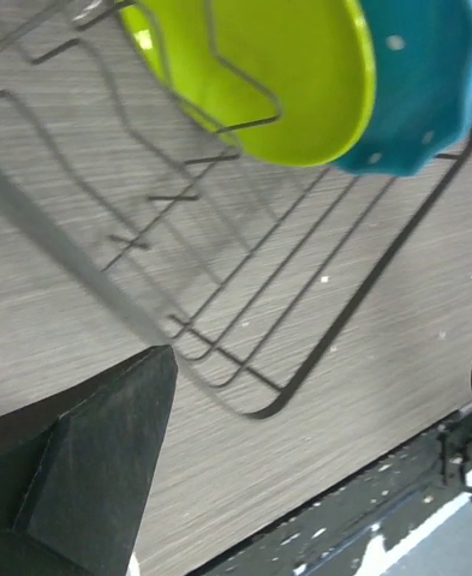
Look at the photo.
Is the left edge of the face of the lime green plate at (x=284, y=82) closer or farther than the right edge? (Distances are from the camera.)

farther

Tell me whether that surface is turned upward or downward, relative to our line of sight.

down

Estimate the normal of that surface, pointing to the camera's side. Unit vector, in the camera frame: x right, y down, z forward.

(-0.53, 0.72, -0.45)

